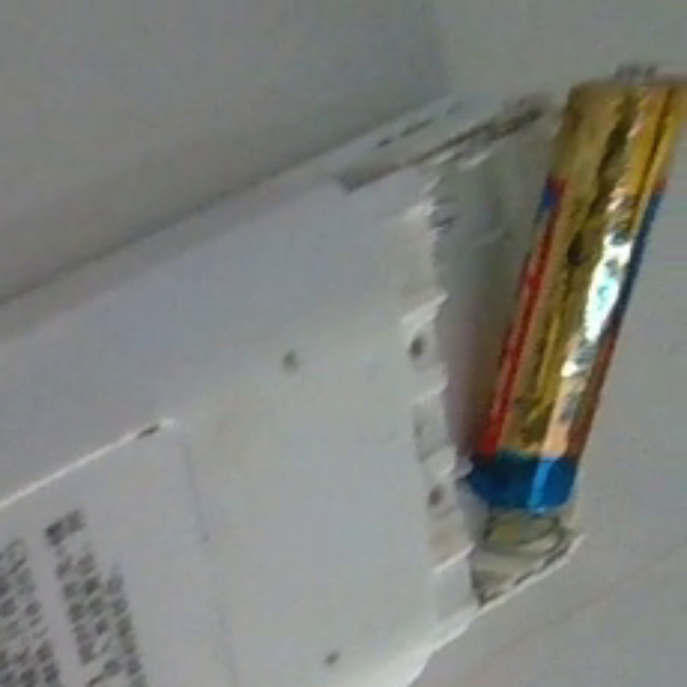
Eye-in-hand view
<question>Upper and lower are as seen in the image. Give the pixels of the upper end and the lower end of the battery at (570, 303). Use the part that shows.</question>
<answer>(638, 69) and (514, 508)</answer>
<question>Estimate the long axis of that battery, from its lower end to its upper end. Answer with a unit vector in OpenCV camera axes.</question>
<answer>(0.14, -0.99, 0.04)</answer>
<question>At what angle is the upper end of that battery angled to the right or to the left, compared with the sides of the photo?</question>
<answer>Right by 16°</answer>
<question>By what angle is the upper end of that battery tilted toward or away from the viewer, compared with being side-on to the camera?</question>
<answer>Away by 5°</answer>
